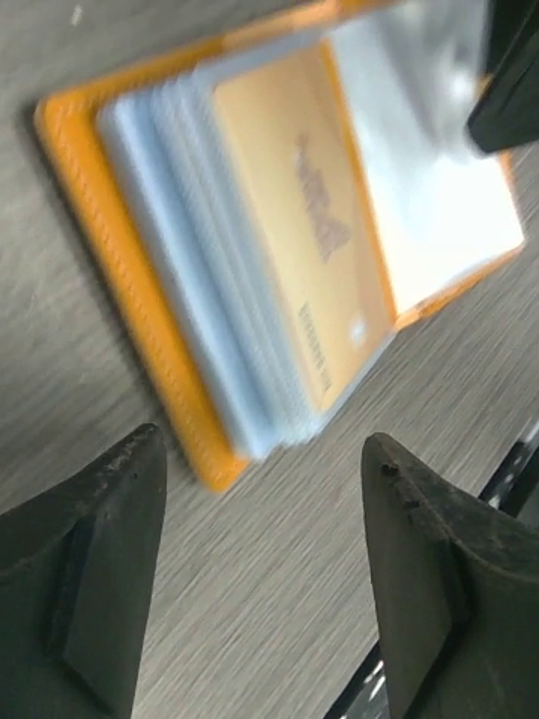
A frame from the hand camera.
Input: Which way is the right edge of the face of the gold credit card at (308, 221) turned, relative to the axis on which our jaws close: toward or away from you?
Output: away from me
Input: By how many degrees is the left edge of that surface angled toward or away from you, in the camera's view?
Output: 53° toward me
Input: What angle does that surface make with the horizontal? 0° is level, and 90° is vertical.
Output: 9°
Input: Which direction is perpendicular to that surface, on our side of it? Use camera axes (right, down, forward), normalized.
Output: x=0.76, y=0.03, z=-0.65
